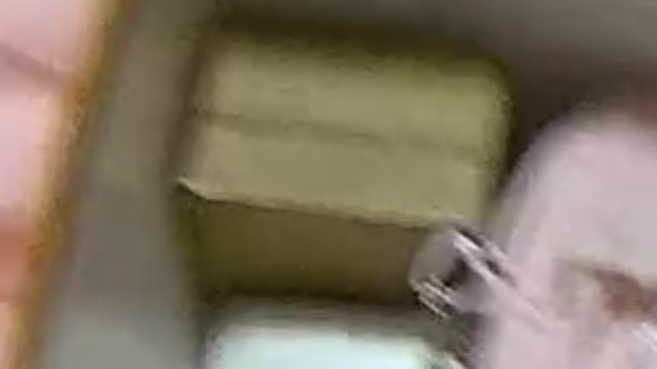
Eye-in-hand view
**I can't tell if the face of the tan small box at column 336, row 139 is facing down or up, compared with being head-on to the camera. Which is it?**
up

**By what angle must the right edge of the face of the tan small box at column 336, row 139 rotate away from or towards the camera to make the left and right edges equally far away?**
turn it away from the camera by 4 degrees

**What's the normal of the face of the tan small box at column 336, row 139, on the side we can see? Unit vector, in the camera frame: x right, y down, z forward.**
[-0.07, -0.55, -0.83]

